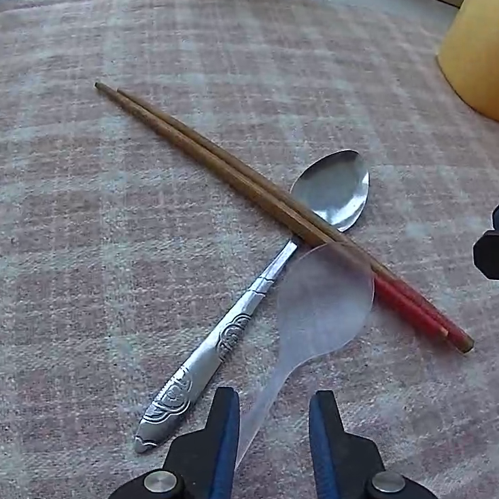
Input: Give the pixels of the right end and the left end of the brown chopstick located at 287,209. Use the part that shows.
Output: 469,350 and 96,81
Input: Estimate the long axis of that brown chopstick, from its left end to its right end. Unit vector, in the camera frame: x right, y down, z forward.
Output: x=0.78, y=0.59, z=-0.21
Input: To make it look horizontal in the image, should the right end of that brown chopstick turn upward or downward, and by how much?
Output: turn it 36 deg upward
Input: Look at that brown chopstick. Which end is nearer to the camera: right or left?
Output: the right end
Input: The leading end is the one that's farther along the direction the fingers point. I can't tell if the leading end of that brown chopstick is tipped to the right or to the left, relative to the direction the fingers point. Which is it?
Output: to the left
